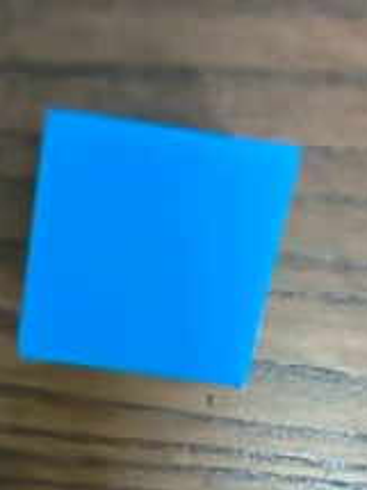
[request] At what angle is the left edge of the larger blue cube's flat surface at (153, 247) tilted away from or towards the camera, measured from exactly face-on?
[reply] 4 degrees towards
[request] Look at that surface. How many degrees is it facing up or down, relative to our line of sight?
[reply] 6 degrees down
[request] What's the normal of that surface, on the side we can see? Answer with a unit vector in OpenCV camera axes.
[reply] x=0.10, y=0.11, z=-0.99
